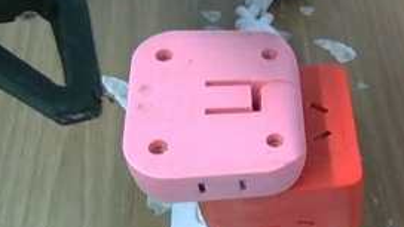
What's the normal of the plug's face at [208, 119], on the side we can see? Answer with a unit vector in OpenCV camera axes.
x=-0.10, y=-0.61, z=-0.78
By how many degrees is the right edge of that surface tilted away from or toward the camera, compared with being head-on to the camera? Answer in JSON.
{"direction": "toward", "degrees": 7}
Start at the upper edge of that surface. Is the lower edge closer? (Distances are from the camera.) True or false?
true
